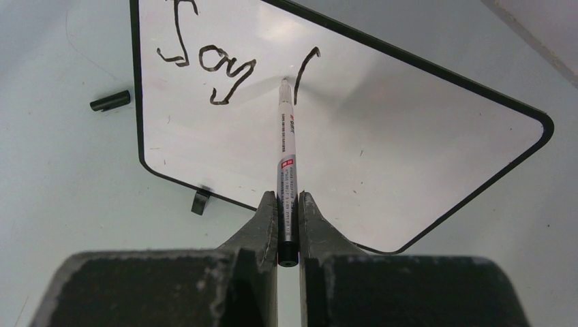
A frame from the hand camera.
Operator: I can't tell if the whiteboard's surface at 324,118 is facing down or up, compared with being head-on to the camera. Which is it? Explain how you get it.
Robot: Normal (right, down, forward): [-0.18, 0.66, -0.73]
Result: down
